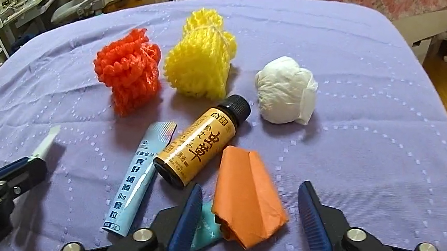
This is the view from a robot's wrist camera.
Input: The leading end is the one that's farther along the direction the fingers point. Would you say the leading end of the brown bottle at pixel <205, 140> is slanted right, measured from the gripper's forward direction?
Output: Yes.
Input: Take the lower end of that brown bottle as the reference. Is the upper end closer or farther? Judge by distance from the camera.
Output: Farther.
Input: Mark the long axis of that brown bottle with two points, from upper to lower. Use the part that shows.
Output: <245, 99> and <165, 180>
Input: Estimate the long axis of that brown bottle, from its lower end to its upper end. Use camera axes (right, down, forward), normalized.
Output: x=0.61, y=-0.62, z=0.49
